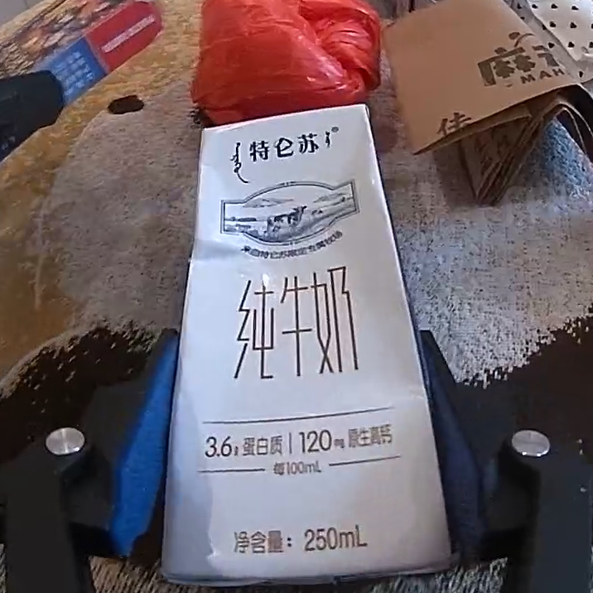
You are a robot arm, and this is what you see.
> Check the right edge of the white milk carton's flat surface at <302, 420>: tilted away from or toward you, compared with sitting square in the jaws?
Toward
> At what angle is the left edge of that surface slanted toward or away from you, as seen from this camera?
9 degrees away
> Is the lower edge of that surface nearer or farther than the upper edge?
Nearer
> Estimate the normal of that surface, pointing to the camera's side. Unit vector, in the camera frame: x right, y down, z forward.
(-0.15, -0.56, -0.82)
